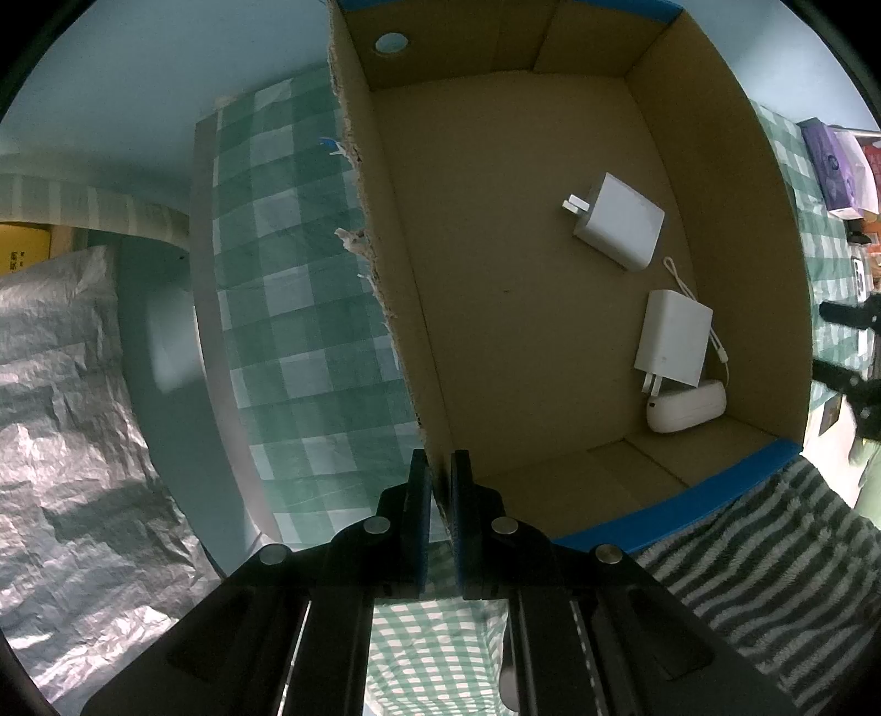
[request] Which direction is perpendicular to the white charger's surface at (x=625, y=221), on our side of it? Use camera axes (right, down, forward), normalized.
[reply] (-0.03, 0.10, -0.99)
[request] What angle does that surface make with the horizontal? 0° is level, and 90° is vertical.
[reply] 2 degrees
